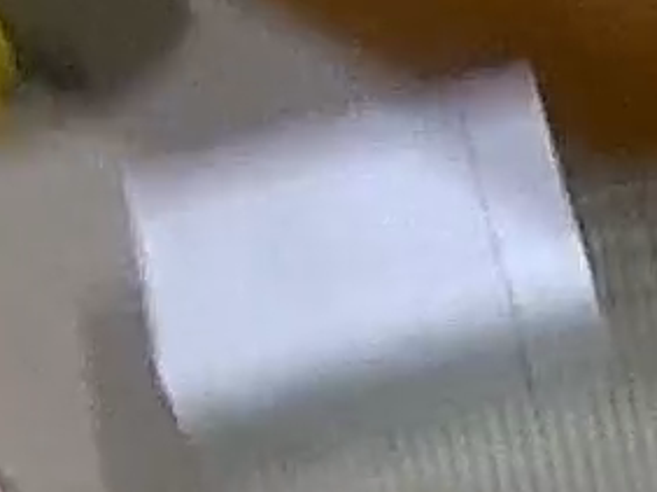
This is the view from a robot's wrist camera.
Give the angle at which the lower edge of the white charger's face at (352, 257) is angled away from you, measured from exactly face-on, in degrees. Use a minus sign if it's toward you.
-32
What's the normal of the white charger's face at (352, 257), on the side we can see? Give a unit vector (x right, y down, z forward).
[-0.17, -0.52, -0.84]
